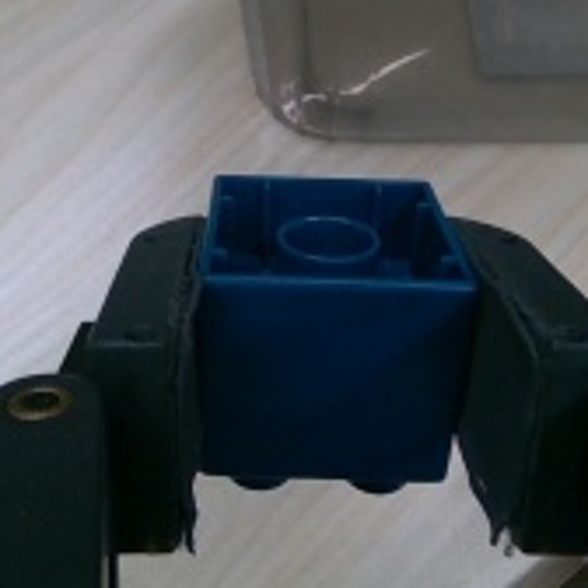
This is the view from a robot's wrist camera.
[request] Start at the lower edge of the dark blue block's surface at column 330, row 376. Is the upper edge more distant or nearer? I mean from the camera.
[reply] Nearer.
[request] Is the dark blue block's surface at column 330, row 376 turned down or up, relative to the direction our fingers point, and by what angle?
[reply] 0°.
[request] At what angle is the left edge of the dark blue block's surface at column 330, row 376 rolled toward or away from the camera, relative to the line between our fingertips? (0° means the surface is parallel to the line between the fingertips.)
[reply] 0°.
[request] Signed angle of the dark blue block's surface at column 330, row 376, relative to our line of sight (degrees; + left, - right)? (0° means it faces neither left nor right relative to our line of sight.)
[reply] -6
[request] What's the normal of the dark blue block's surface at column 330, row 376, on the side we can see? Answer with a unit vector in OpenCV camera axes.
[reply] x=0.05, y=0.36, z=-0.93
